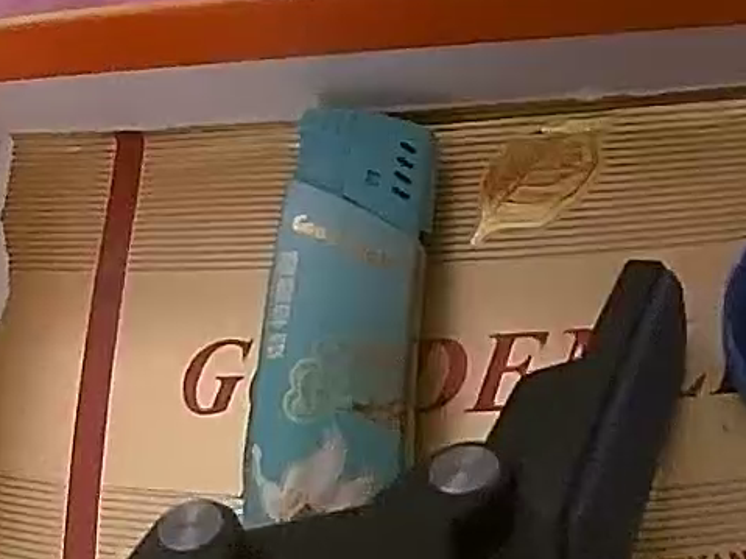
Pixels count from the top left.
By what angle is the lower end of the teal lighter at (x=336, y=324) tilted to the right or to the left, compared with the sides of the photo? to the left by 7°
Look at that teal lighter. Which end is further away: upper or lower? the upper end
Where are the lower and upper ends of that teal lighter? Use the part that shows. (x=318, y=538) and (x=372, y=110)
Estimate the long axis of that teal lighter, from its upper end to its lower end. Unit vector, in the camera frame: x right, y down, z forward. [-0.15, 0.92, -0.35]
